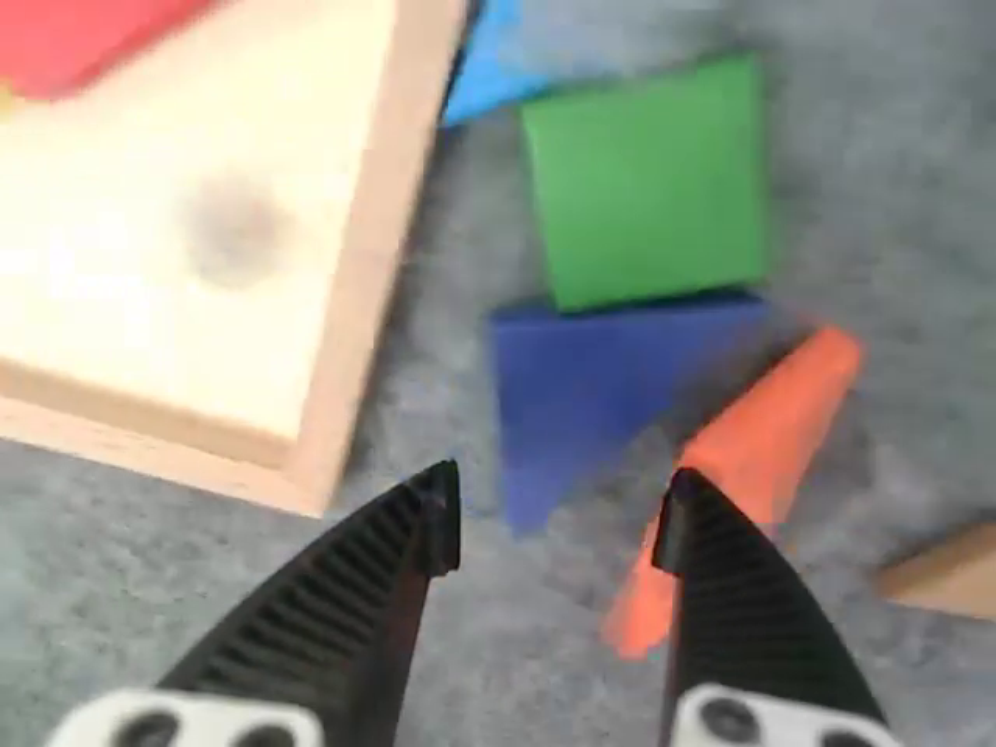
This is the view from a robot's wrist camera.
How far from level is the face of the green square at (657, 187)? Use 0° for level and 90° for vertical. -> 2°.
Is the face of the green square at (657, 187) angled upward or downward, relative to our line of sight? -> Downward.
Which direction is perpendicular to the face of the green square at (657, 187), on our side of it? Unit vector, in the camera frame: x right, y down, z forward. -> (-0.01, 0.41, -0.91)
